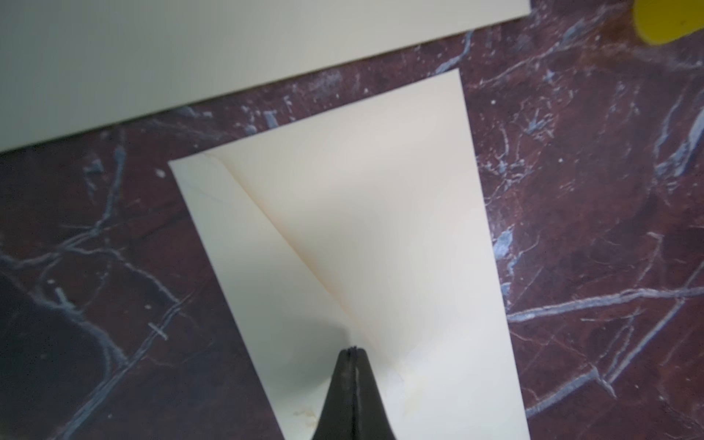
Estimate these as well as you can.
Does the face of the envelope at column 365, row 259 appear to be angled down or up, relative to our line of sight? Down.
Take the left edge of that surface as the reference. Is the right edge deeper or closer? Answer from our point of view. Deeper.
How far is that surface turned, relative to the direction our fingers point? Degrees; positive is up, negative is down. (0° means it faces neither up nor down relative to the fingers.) 17
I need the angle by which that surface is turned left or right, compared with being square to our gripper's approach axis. Right by 6 degrees.
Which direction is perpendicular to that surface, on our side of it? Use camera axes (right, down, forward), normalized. [0.10, 0.17, -0.98]
